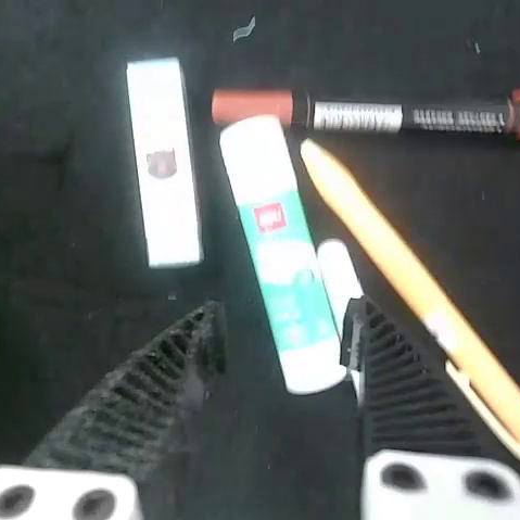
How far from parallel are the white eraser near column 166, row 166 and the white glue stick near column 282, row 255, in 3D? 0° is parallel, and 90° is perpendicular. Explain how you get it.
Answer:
Ends: lower column 178, row 266; upper column 153, row 58
Axis, upper to lower (right, down, forward): [0.12, 0.99, 0.00]
Other ends: upper column 246, row 119; lower column 318, row 391
Other axis, lower to upper: [-0.26, -0.97, -0.01]
Result: 8°
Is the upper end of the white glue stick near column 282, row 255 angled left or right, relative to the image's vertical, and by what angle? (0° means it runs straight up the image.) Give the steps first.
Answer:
Ends: upper column 246, row 119; lower column 318, row 391
Result: 15° left
